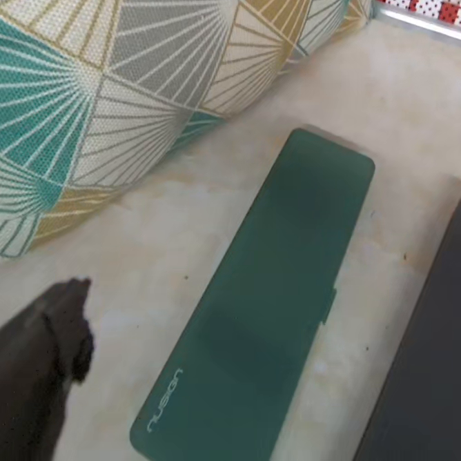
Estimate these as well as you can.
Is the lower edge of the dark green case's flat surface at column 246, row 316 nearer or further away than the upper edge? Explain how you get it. Normal (right, down, forward): (-0.05, -0.40, -0.91)
Result: nearer
